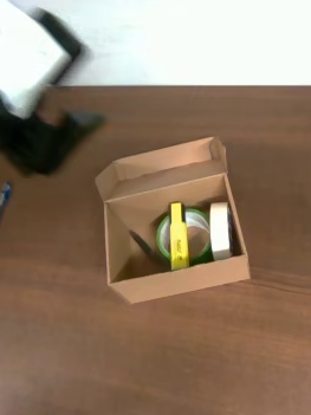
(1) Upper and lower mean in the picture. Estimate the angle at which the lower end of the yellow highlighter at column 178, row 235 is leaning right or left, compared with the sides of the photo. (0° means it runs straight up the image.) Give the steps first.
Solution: Ends: lower column 180, row 268; upper column 177, row 202
Result: 3 deg right
